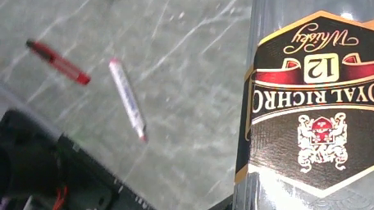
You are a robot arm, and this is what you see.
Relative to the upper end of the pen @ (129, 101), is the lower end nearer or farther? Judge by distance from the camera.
Nearer.
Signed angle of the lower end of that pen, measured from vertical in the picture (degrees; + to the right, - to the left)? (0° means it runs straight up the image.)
21
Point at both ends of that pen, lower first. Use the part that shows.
(144, 141) and (112, 58)
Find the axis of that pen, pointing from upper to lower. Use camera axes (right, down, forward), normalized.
(0.31, 0.88, -0.37)
